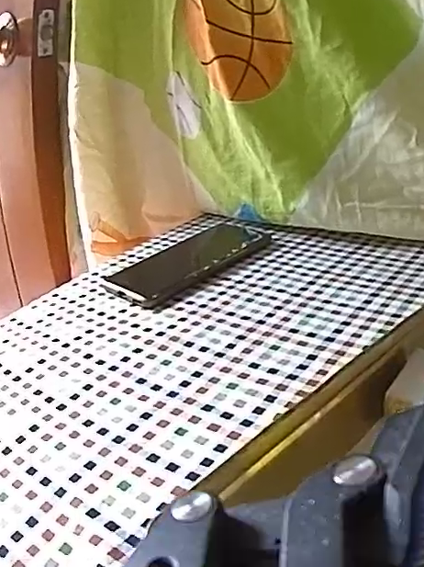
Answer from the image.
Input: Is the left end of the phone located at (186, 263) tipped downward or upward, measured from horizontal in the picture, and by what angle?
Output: 26° downward.
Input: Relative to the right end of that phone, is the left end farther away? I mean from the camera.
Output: Nope.
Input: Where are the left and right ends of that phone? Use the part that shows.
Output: (109, 302) and (266, 226)
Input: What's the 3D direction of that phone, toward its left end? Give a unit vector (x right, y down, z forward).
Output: [-0.73, 0.37, -0.57]
